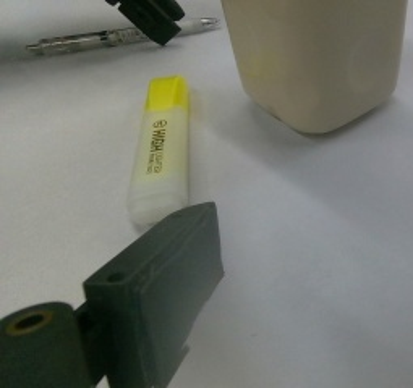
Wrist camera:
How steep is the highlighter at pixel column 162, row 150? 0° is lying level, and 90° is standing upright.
0 deg.
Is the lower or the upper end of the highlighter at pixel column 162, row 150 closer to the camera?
Lower.
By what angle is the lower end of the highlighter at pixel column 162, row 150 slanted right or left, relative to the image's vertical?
5 deg left.
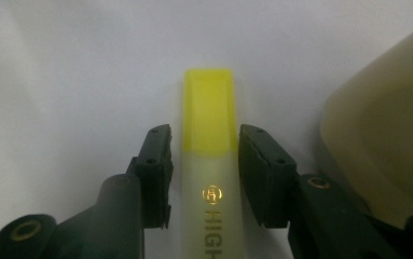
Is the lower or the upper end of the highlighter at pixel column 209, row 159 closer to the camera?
Lower.
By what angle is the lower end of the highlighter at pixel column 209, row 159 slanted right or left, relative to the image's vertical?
2 deg right.
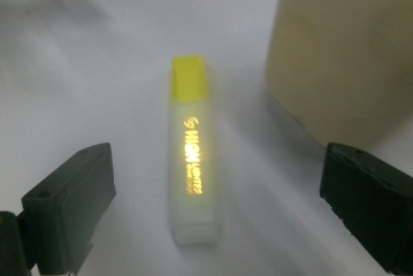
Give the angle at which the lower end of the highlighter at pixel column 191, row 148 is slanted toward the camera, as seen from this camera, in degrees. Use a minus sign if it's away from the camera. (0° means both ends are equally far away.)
32
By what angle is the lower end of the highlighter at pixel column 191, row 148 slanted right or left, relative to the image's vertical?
3 deg right.
